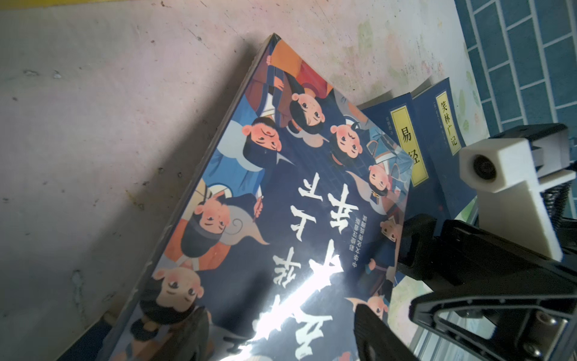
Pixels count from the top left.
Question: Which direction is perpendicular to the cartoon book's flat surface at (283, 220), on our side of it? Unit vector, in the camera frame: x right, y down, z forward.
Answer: [0.50, -0.22, -0.84]

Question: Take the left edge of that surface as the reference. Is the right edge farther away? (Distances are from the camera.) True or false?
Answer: true

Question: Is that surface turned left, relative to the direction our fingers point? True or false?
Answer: false

